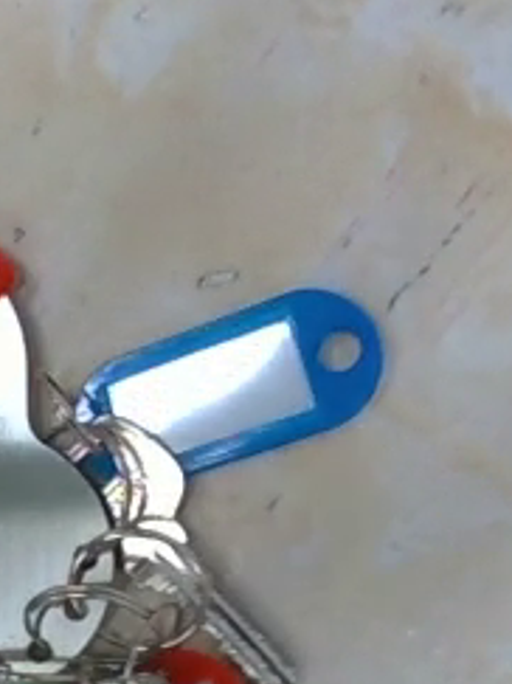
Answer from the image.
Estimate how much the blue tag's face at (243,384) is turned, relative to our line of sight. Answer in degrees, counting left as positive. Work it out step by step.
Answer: Normal (right, down, forward): (-0.07, -0.13, -0.99)
Result: 4
